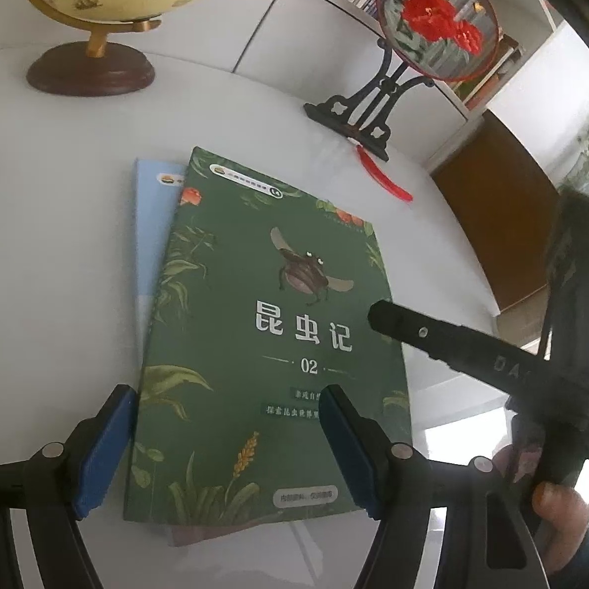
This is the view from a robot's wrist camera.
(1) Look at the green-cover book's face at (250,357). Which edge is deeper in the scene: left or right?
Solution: the right edge
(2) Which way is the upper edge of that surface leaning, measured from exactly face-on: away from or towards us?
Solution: away from us
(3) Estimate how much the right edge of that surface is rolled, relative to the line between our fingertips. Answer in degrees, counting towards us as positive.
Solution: -22
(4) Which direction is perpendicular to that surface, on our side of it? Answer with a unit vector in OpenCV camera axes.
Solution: [0.55, -0.46, -0.69]
